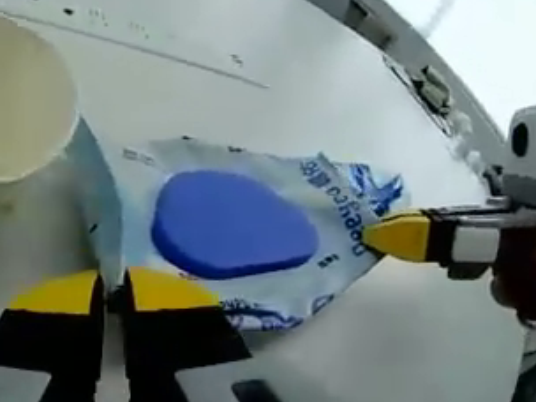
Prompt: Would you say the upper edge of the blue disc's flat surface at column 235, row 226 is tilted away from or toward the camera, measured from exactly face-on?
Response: away from the camera

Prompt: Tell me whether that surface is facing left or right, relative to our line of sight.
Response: right

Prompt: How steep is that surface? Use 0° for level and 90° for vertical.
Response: 9°

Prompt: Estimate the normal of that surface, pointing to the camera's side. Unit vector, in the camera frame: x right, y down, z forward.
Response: [0.52, -0.63, -0.58]

